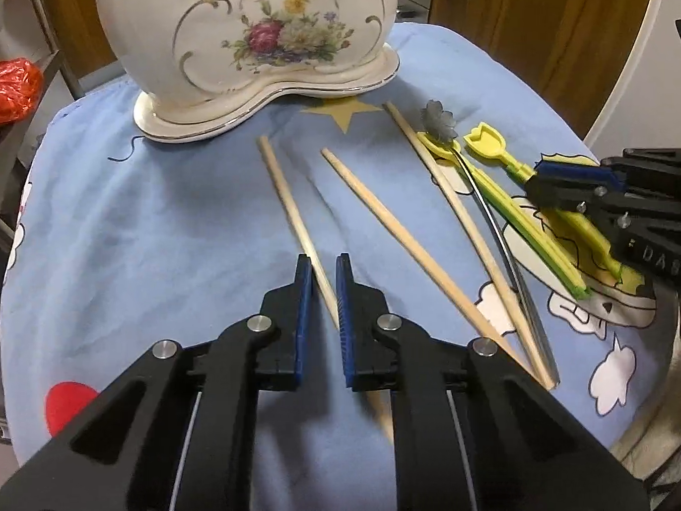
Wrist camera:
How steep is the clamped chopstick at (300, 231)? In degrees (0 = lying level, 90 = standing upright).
1°.
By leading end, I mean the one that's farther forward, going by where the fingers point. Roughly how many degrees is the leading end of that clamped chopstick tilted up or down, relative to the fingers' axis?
36° up.
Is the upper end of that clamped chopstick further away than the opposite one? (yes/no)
Yes.
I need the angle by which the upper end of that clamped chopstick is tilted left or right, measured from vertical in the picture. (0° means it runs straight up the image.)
24° left.
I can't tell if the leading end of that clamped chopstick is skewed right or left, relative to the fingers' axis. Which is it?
Left.
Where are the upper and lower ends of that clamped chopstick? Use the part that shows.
(260, 137) and (342, 324)
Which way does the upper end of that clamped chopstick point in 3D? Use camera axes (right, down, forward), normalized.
[-0.41, -0.83, 0.38]
